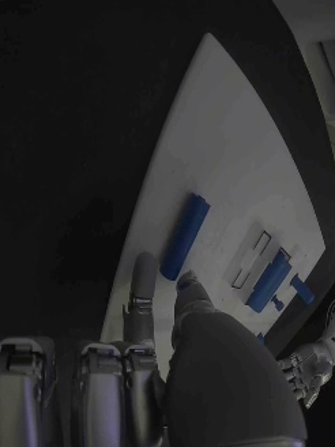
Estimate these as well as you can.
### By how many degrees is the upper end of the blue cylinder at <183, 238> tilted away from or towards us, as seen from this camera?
towards by 13 deg

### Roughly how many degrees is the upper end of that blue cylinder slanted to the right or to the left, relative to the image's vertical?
right by 24 deg

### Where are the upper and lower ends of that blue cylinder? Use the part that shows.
<202, 197> and <166, 278>

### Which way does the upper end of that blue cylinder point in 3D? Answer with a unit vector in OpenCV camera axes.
(0.43, -0.88, -0.21)

